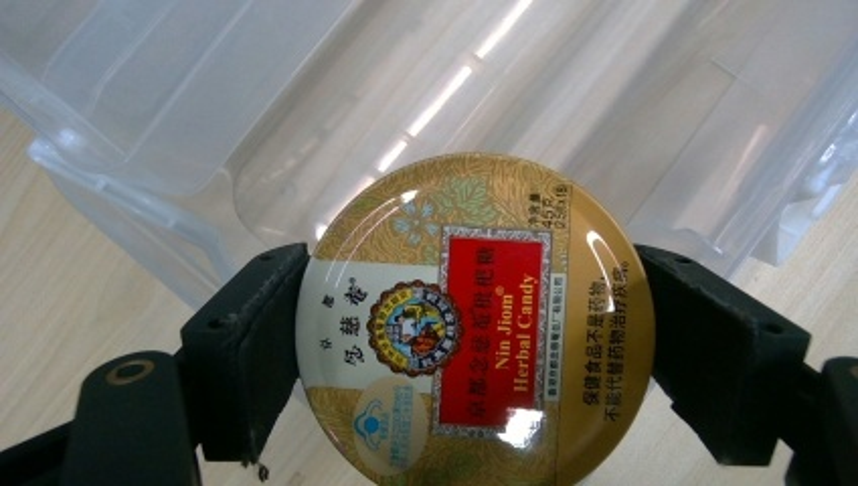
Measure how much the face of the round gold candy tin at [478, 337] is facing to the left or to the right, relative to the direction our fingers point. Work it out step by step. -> Normal (right, down, forward): (-0.04, -0.02, -1.00)
Fingers: (0.00, -0.30, 0.95)
Result: To the left by 2 degrees
